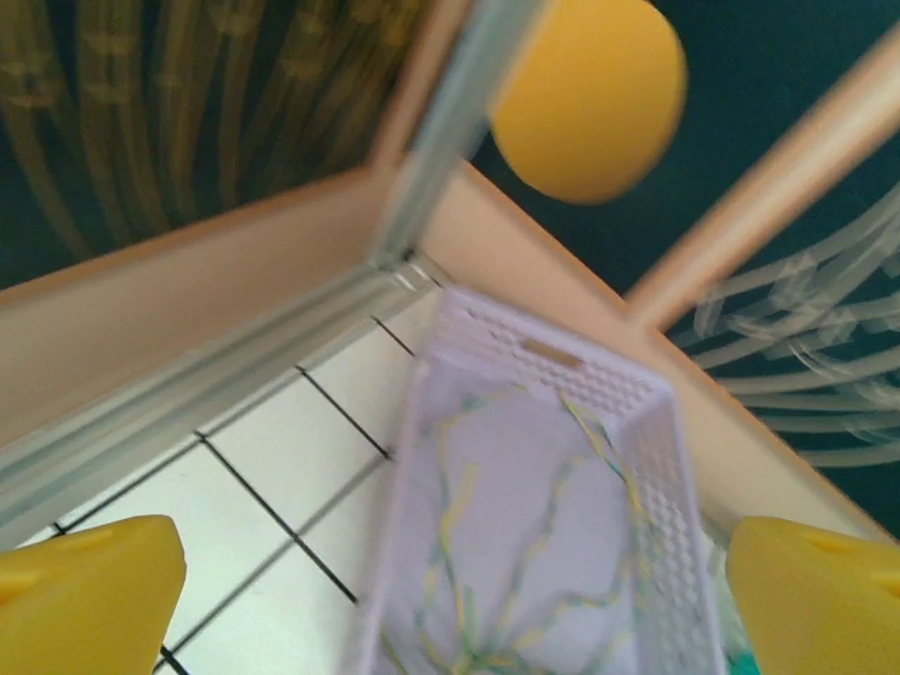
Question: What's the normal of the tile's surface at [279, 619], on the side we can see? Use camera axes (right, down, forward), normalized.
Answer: (0.41, -0.59, -0.70)

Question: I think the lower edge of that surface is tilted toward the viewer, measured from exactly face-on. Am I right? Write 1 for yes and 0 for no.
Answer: 1

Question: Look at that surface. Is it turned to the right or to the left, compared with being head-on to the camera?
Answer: Right

